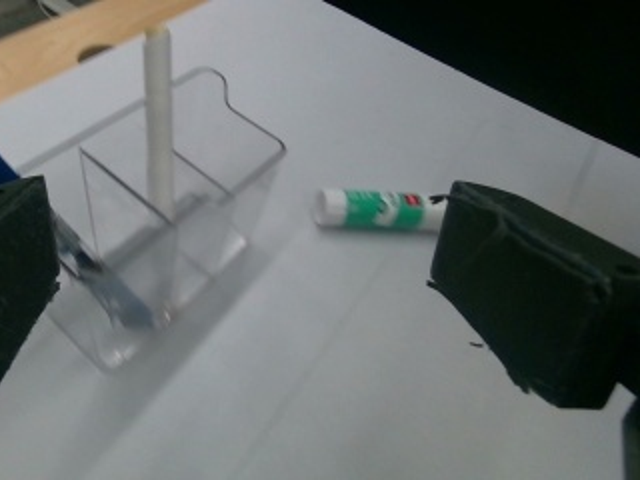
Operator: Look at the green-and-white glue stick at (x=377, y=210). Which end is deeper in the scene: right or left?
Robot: the right end
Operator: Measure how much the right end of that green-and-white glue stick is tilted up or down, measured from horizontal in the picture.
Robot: 3 degrees down
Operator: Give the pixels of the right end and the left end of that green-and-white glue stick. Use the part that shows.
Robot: (x=446, y=214) and (x=315, y=207)
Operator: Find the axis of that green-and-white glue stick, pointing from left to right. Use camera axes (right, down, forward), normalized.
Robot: x=0.94, y=0.04, z=0.34
